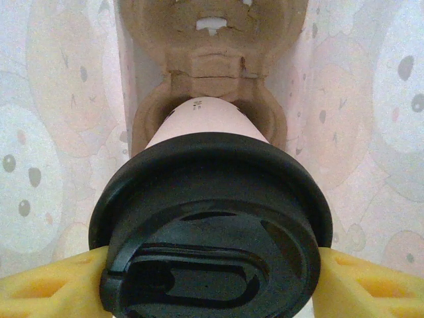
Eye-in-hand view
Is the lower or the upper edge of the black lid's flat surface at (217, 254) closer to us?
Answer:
upper
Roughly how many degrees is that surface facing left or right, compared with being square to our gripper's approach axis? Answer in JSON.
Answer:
{"direction": "right", "degrees": 3}
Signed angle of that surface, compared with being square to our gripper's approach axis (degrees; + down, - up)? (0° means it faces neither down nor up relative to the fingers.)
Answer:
1
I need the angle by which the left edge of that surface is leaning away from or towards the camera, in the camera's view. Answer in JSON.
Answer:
{"direction": "towards", "degrees": 4}
